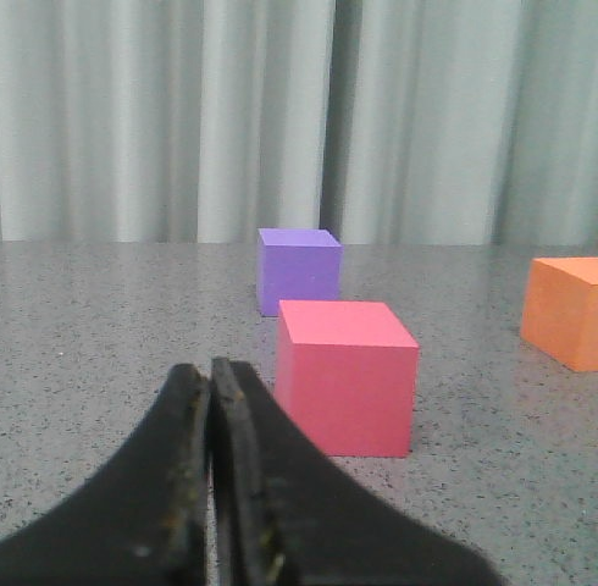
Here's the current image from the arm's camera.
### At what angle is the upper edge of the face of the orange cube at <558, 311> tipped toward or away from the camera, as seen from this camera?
toward by 7°

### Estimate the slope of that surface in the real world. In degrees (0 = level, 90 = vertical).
88°

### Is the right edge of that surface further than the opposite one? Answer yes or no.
no

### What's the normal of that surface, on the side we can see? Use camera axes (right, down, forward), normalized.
x=-0.96, y=0.06, z=-0.28

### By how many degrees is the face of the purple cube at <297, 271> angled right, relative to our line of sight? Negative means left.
11

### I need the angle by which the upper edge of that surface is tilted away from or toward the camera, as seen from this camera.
toward by 19°

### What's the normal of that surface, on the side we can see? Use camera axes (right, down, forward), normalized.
x=0.18, y=0.36, z=-0.92

